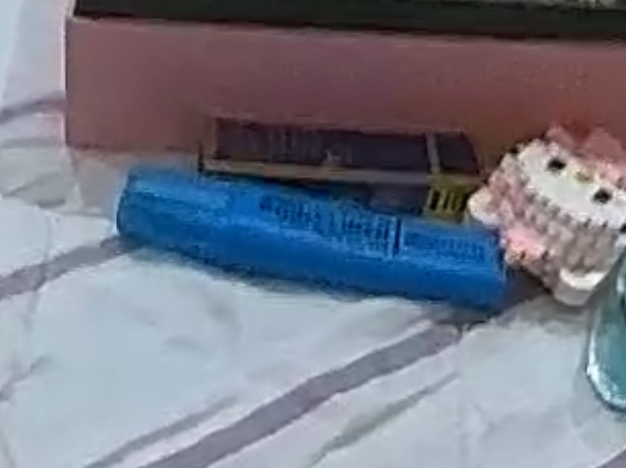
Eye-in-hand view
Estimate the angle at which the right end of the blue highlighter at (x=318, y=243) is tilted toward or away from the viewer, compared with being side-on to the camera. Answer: 2° away
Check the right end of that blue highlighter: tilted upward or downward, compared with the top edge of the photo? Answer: down
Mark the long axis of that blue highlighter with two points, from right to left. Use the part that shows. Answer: (x=517, y=276) and (x=119, y=203)
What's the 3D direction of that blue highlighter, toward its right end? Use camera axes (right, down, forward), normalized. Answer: [0.98, 0.19, 0.03]
